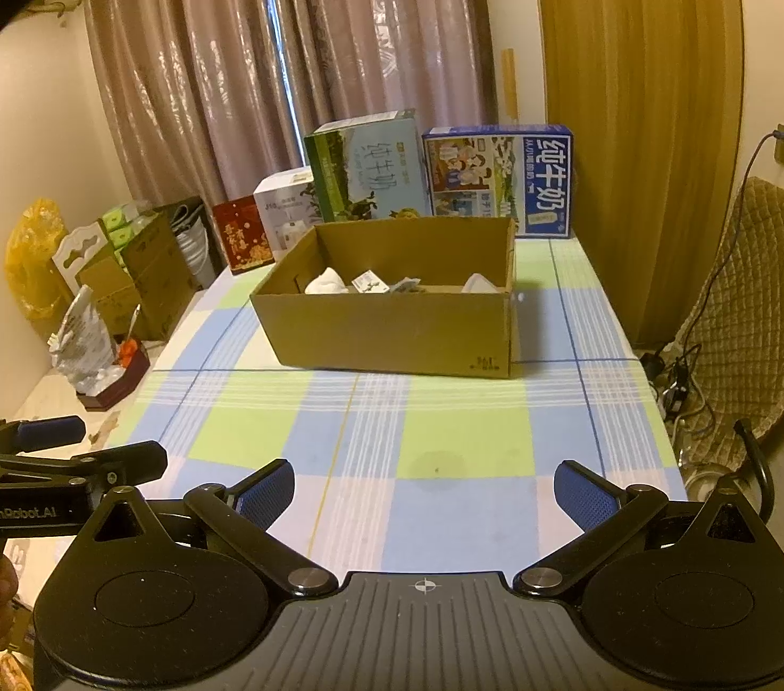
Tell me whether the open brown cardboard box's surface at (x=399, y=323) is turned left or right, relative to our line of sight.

left

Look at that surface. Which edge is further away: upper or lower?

lower

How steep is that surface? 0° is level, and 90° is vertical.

89°

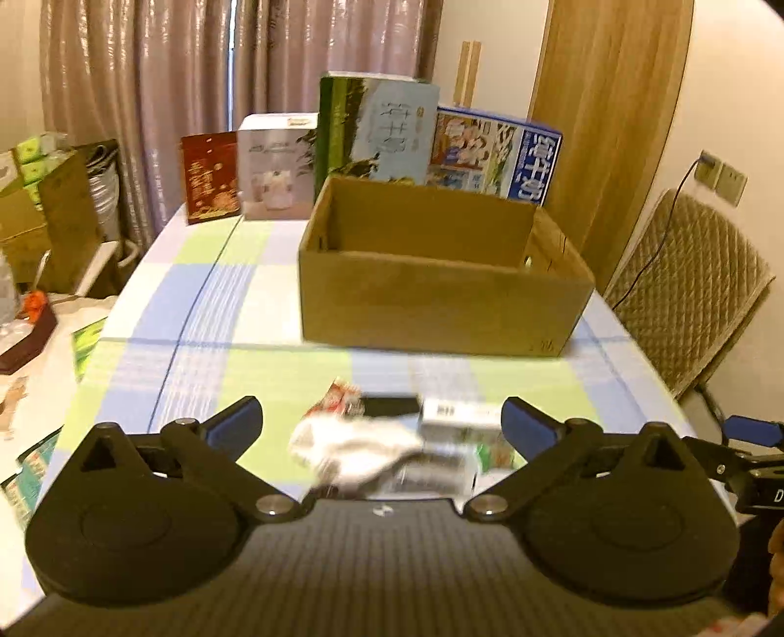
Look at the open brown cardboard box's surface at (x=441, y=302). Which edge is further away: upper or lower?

lower

